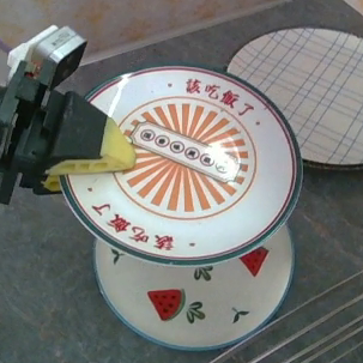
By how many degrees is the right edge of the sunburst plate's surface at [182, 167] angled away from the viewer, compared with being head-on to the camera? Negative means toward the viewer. 6
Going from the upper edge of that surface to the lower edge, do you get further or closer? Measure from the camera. Closer
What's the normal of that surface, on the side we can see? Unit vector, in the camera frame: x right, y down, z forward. x=0.08, y=-0.50, z=-0.86
